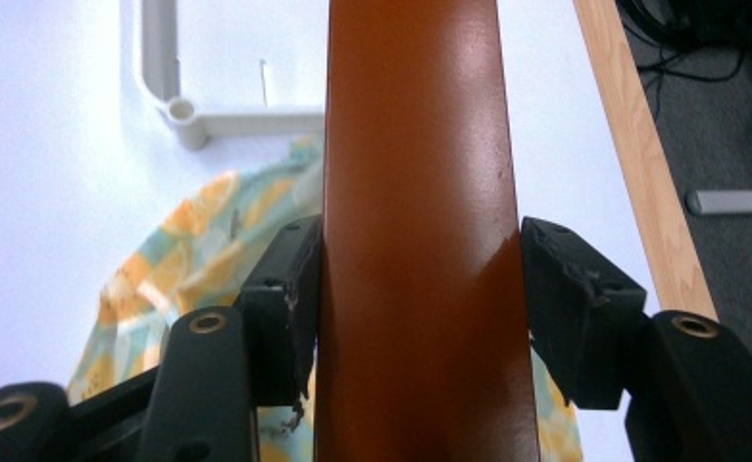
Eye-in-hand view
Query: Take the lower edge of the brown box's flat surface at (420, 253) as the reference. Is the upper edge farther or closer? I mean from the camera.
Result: Farther
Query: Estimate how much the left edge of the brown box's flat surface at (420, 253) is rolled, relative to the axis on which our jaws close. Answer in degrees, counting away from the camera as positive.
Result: 0
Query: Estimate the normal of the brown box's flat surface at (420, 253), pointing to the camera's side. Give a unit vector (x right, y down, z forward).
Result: [-0.01, -0.26, -0.97]
